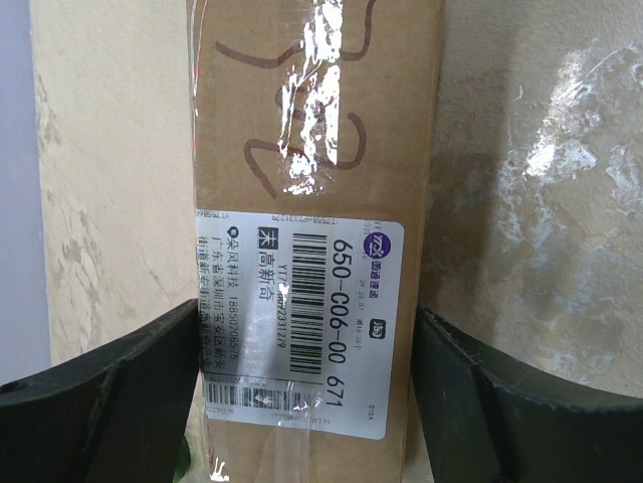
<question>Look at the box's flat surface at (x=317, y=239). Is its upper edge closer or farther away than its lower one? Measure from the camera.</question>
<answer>closer</answer>
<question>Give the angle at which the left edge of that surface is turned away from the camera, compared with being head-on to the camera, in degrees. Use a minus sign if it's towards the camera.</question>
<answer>7</answer>
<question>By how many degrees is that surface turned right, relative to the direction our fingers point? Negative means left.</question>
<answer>-8</answer>
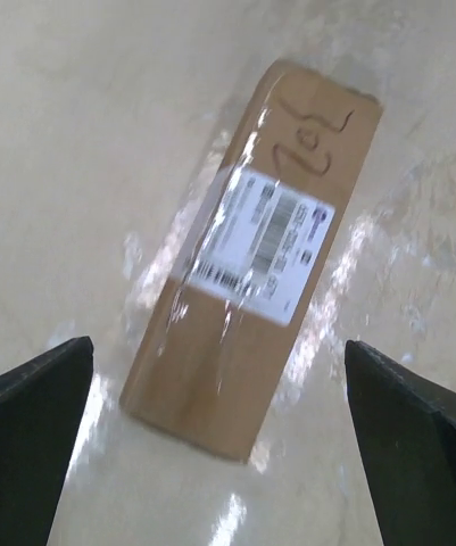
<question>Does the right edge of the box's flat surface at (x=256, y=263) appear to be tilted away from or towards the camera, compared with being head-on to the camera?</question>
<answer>away</answer>
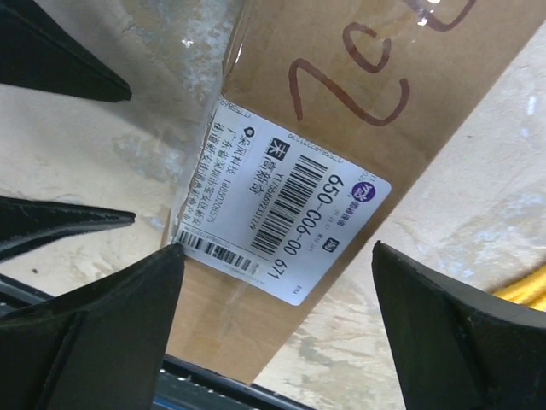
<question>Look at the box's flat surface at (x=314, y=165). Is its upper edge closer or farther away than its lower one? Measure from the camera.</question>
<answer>closer</answer>
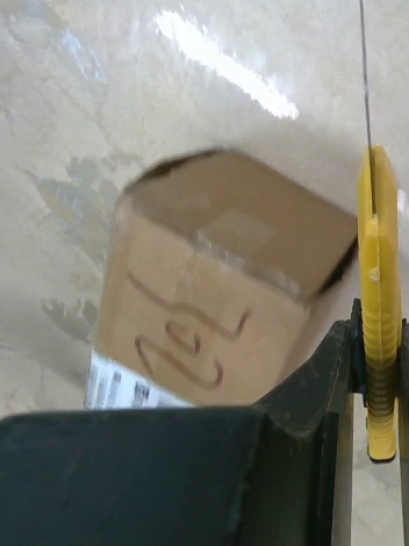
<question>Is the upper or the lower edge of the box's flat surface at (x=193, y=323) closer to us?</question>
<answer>upper</answer>
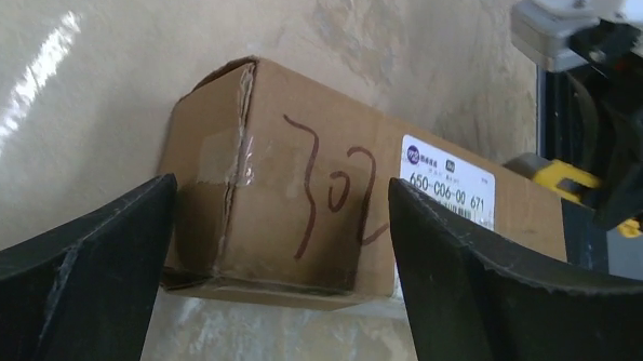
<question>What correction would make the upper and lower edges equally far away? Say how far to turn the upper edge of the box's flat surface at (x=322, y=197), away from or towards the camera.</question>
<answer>turn it 3 deg towards the camera</answer>
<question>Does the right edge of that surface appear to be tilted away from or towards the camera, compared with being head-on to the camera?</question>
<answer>away</answer>
